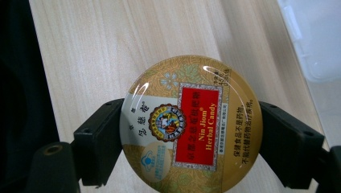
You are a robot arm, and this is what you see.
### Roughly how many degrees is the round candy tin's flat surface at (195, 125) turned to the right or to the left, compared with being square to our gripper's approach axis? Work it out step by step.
Normal (right, down, forward): [-0.06, -0.02, -1.00]
Fingers: [-0.01, -0.29, 0.96]
Result: left by 4°

